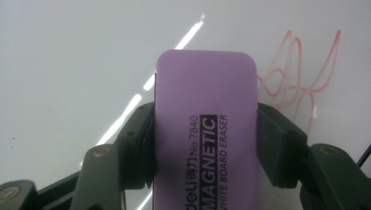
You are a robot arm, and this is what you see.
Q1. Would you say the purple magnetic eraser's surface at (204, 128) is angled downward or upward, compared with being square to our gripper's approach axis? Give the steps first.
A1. Normal (right, down, forward): x=0.02, y=-0.09, z=-1.00
Fingers: x=0.00, y=-0.30, z=0.95
Result: Up.

